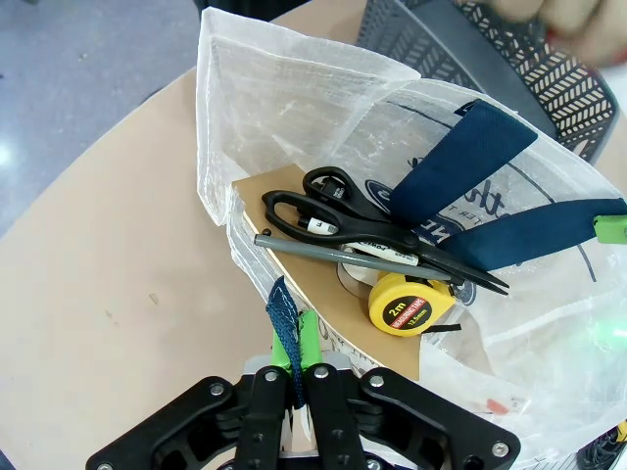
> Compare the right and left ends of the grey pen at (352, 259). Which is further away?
Right.
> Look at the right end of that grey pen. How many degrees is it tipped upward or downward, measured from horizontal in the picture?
Down by 11°.
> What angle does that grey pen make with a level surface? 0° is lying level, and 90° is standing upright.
1°.
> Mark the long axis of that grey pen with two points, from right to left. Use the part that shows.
(451, 278) and (253, 239)
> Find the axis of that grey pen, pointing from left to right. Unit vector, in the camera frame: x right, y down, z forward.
(0.98, 0.20, 0.10)
